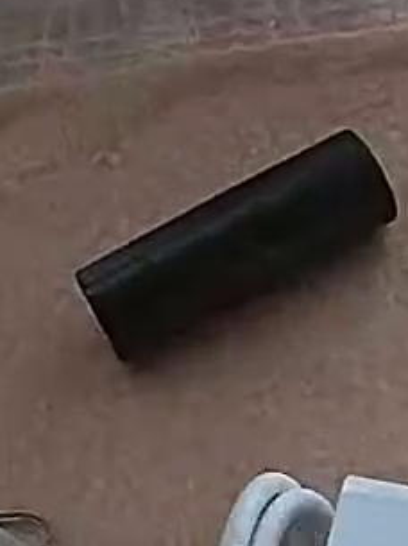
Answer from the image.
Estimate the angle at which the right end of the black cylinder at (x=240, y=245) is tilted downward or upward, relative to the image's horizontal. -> 28° upward
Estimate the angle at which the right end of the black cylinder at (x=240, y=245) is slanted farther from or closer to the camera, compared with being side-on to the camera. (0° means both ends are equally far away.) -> 8° farther from the camera
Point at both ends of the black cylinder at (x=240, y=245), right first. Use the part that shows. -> (x=382, y=170) and (x=98, y=322)
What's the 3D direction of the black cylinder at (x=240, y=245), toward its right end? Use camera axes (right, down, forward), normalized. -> (0.88, -0.47, 0.09)
